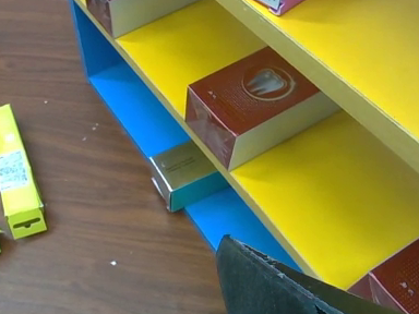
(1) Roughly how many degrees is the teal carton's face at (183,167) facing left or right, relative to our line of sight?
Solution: 1 degree right
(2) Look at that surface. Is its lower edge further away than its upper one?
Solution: no
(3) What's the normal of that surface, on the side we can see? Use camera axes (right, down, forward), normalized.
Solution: x=0.07, y=-0.57, z=-0.82
